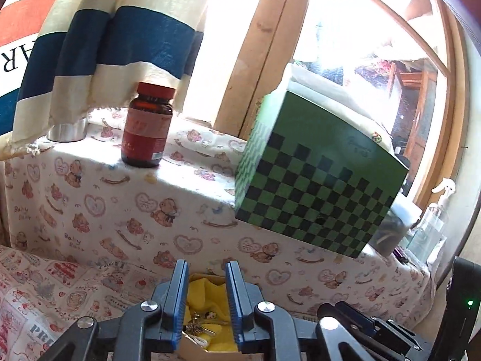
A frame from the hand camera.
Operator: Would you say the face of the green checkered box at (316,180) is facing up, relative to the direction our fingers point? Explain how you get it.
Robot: Normal (right, down, forward): (0.02, 0.35, -0.93)
Fingers: (-0.18, -0.12, 0.98)
Result: No
